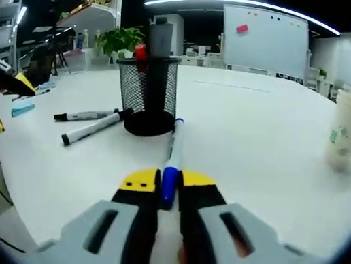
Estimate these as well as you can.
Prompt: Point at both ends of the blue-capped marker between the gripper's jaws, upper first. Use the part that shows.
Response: (x=180, y=118) and (x=165, y=209)

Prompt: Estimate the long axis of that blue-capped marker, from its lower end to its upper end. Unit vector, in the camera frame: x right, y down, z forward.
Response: x=0.10, y=-0.51, z=0.86

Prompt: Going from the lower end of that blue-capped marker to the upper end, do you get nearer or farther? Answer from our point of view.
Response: Farther

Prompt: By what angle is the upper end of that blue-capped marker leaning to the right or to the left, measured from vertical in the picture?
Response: 10° right

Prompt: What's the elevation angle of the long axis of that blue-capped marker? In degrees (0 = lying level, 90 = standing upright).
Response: 1°

